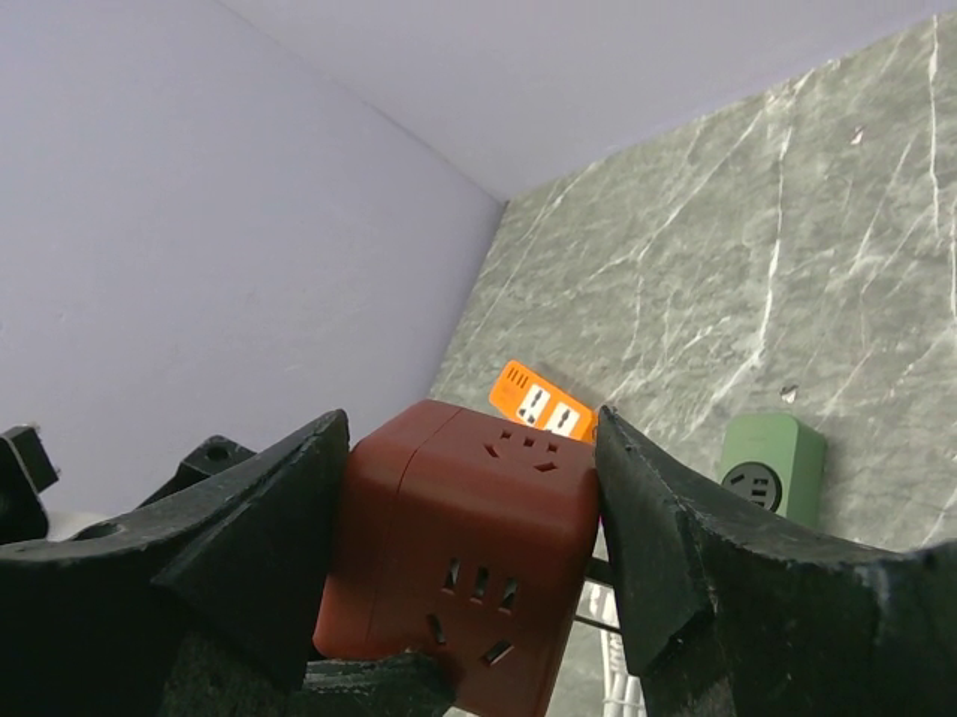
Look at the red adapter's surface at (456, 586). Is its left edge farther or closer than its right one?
Farther
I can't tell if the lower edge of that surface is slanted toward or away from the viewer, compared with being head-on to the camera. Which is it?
Away
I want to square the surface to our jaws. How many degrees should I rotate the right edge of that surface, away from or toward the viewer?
Turn it 12° away from the viewer
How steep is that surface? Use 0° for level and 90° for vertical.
55°
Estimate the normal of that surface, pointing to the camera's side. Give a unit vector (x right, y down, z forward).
(-0.24, 0.11, -0.97)
